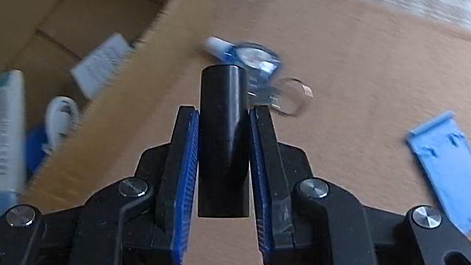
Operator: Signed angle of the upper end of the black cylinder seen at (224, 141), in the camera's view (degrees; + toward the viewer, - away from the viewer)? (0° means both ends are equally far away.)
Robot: -3
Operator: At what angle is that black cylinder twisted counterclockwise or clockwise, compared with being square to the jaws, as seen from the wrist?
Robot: CCW by 2 deg
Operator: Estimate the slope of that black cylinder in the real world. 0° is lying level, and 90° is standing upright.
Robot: 18 deg
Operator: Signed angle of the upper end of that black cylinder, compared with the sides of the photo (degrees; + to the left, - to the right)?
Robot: 1
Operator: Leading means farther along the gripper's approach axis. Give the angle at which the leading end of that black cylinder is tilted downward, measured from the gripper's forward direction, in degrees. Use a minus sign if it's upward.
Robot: -53
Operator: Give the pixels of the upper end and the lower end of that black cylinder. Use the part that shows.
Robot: (222, 65) and (226, 217)
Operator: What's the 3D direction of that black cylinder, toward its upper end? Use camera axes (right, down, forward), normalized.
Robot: x=-0.03, y=-1.00, z=0.08
